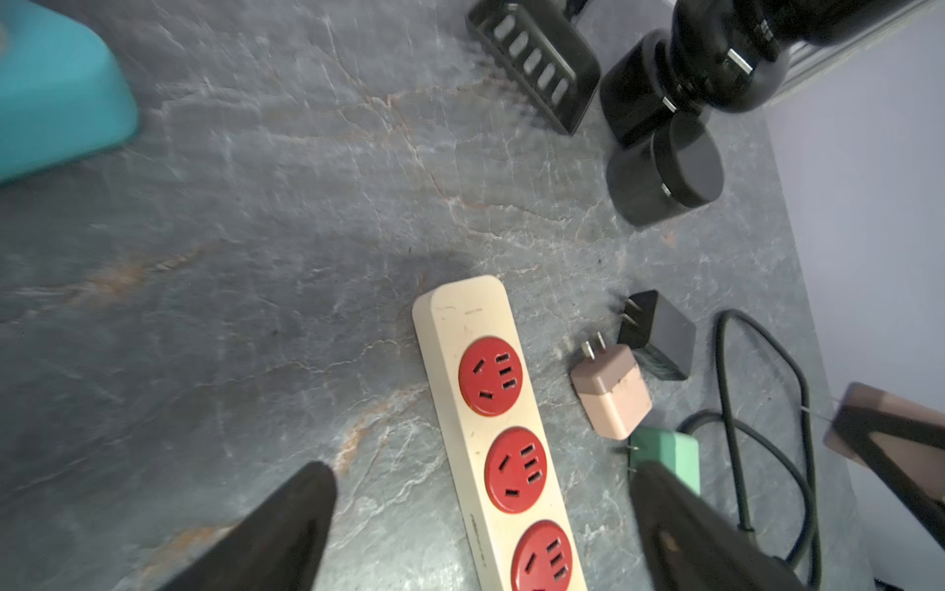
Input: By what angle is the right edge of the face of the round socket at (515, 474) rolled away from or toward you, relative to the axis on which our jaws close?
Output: 28 degrees away
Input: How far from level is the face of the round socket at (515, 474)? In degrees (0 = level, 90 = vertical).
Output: 1 degree
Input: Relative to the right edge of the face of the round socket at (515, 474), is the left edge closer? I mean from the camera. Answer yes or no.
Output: yes
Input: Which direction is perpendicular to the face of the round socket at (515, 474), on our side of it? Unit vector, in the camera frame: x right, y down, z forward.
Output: [0.45, -0.18, -0.87]
